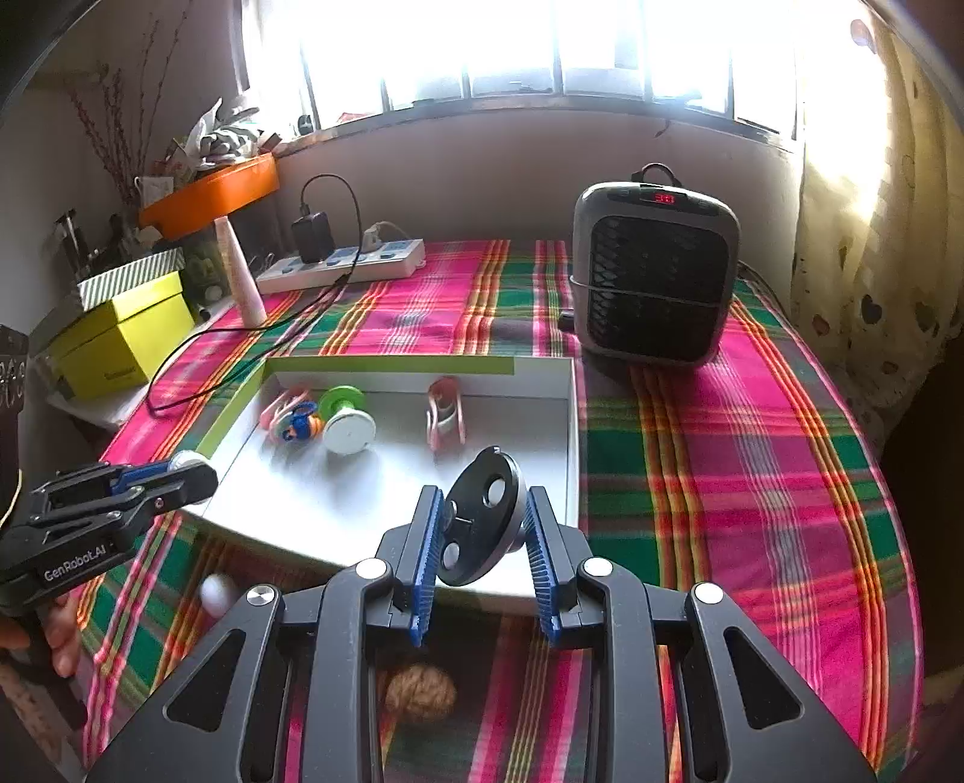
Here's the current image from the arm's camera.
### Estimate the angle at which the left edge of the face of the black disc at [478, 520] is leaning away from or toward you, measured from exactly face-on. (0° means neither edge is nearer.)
49° away

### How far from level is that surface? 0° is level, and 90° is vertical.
41°

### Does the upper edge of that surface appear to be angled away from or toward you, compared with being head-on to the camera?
Away

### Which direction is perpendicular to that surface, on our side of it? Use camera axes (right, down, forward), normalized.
(-0.72, -0.47, -0.51)

